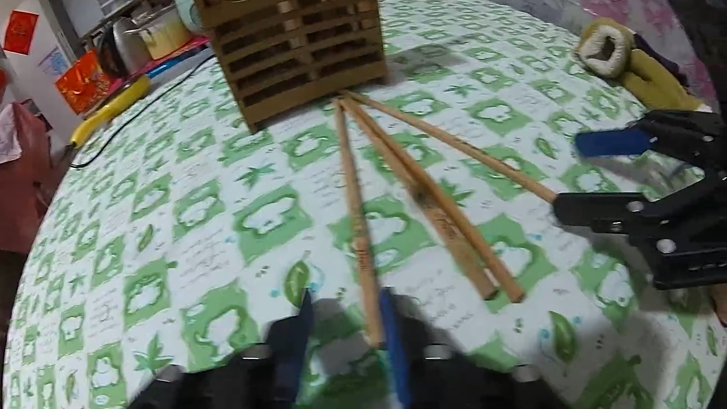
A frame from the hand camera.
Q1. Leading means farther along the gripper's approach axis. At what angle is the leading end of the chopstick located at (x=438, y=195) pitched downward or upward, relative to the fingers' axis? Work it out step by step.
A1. Ends: upper (x=344, y=97); lower (x=521, y=300)
Axis, lower to upper (right, down, forward): [-0.42, -0.65, 0.63]
Fingers: [-0.06, -0.20, 0.98]
Result: Upward by 33 deg

